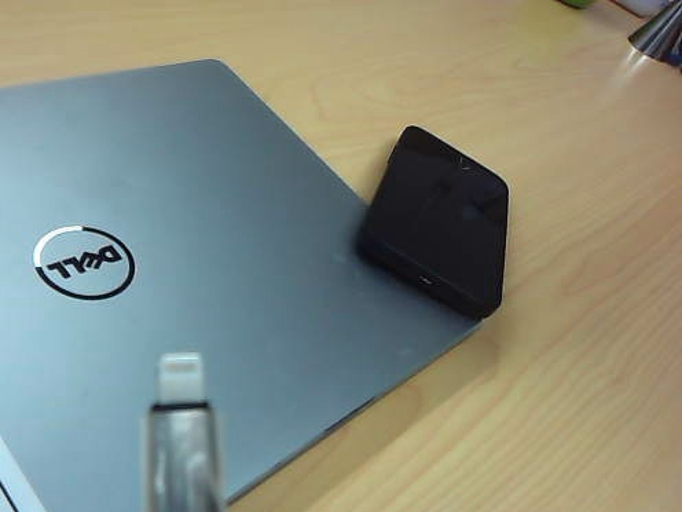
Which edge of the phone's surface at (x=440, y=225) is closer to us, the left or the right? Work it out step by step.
Normal (right, down, forward): (0.45, -0.71, -0.54)
Result: Left.
